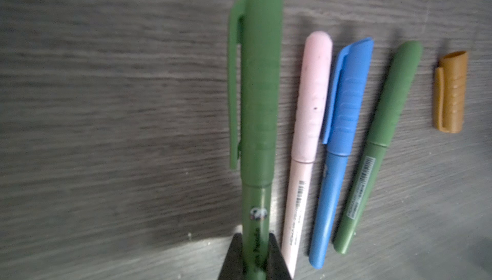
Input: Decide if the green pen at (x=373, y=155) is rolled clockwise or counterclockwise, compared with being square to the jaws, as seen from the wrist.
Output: clockwise
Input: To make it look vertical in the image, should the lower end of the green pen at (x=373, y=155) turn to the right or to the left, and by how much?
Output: turn it to the right by 20 degrees
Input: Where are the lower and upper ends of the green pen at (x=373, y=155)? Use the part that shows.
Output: (x=338, y=252) and (x=413, y=40)
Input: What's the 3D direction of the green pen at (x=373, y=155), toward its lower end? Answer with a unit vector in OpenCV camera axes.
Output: (-0.20, 0.96, 0.19)
